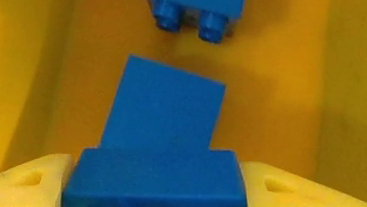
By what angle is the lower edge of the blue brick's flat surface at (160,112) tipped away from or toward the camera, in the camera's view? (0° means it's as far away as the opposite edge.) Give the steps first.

Normal (right, down, forward): (0.01, -0.09, -1.00)
Result: 4 deg toward the camera

